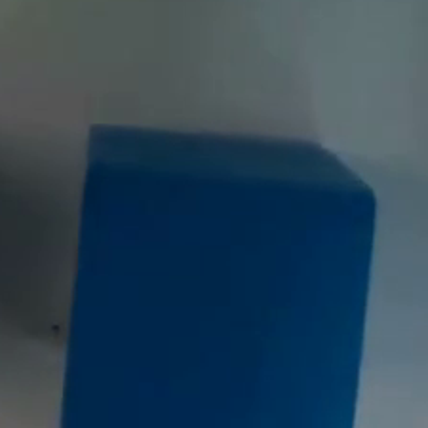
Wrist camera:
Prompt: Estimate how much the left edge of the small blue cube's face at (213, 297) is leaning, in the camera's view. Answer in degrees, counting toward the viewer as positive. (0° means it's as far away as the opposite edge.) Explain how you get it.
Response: Normal (right, down, forward): [0.09, 0.16, -0.98]
Result: 5

